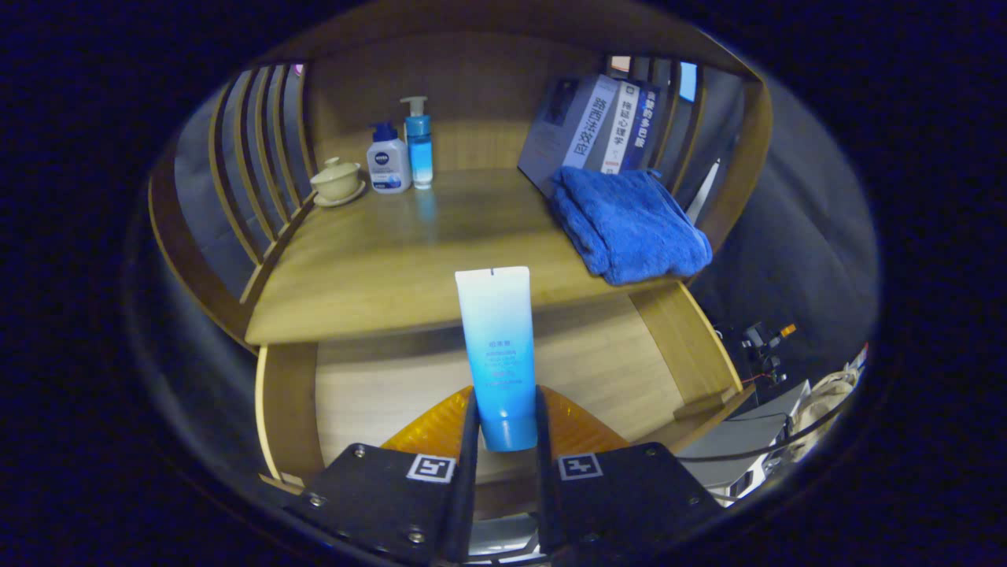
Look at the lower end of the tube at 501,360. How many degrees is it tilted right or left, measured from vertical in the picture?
5° right
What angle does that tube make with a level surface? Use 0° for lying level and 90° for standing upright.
37°
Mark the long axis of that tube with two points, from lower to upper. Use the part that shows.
510,451 and 494,268
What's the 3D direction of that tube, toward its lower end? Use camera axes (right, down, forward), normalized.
(0.07, 1.00, -0.05)
